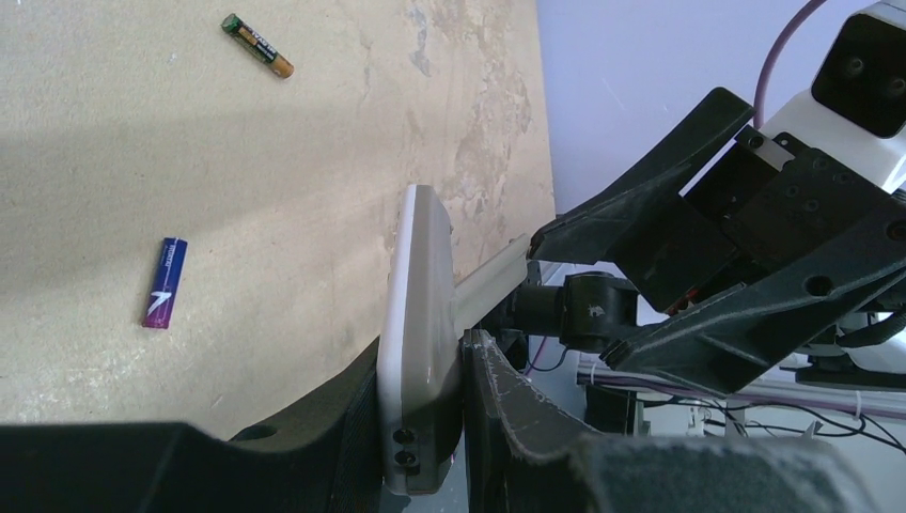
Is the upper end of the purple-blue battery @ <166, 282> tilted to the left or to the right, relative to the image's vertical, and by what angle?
To the right by 14 degrees
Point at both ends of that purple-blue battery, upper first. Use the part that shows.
<177, 238> and <155, 328>
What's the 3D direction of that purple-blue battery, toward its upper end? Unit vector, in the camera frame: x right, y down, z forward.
(0.11, -0.97, 0.22)
